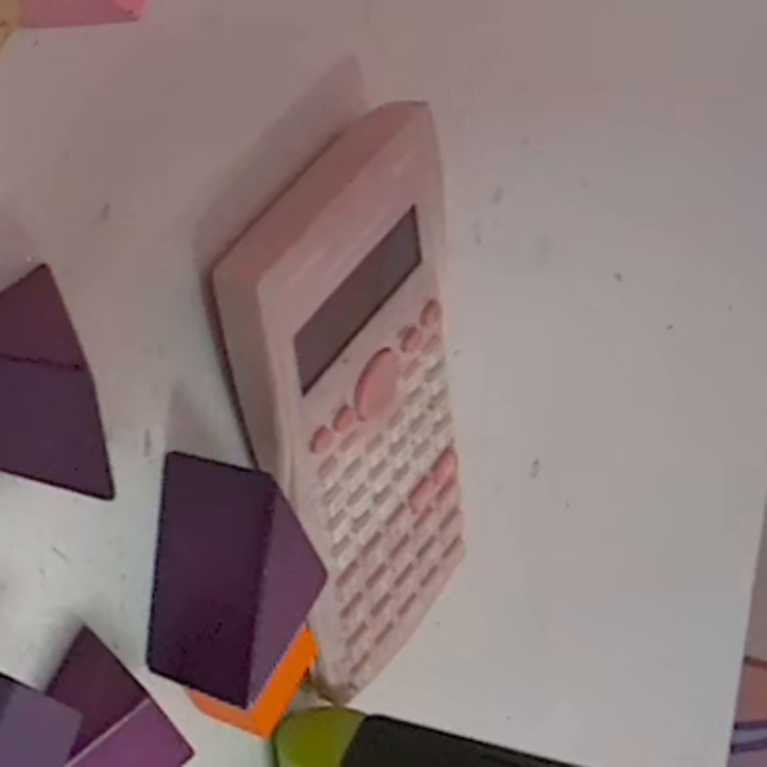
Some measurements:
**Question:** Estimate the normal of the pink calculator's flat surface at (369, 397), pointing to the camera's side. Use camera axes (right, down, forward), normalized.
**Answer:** [0.89, 0.20, -0.42]

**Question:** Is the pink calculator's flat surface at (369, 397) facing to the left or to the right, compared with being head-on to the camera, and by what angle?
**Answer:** To the right by 64 degrees

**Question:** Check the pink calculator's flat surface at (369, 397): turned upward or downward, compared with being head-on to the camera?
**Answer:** Downward

